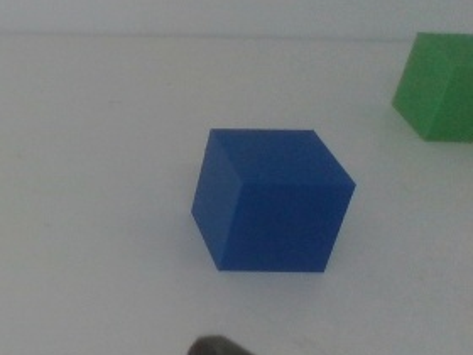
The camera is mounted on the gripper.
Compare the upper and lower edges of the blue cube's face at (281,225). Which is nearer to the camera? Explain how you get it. Normal (right, down, forward): x=0.25, y=0.58, z=-0.77
Result: upper
